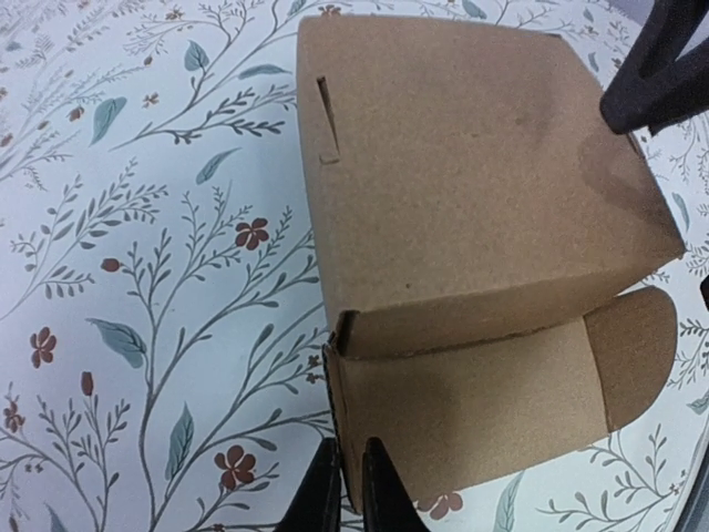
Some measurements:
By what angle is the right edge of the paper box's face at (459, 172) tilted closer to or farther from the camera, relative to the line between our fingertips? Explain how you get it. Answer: Normal (right, down, forward): (0.08, -0.36, -0.93)
Line between the fingertips: (1.00, 0.00, 0.01)
Result: Farther by 4°.
